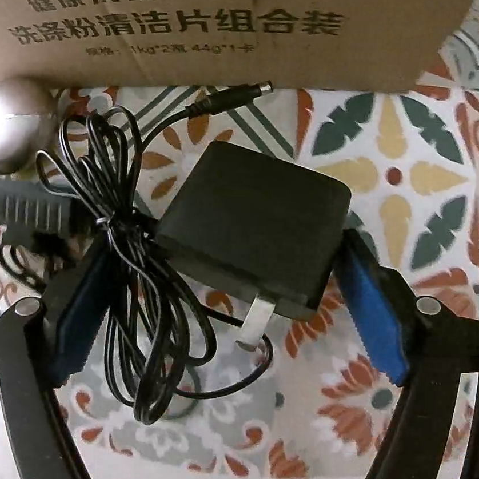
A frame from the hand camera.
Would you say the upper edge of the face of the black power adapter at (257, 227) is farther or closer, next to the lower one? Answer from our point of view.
Farther
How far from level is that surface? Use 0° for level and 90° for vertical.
4 degrees
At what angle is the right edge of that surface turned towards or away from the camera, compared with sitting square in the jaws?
Towards by 3 degrees
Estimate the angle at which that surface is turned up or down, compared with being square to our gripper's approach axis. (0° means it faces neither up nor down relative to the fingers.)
Up by 39 degrees
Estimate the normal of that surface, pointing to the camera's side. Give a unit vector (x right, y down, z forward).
(-0.01, -0.15, -0.99)
